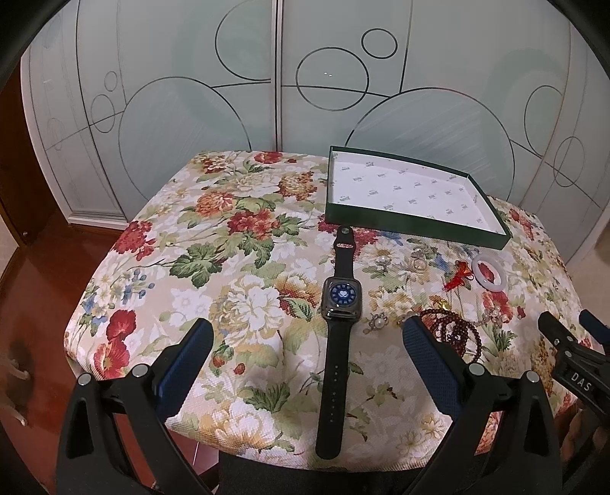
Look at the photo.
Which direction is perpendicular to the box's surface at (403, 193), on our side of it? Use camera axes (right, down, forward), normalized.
x=0.03, y=-0.67, z=-0.74
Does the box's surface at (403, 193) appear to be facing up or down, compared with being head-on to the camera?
Up
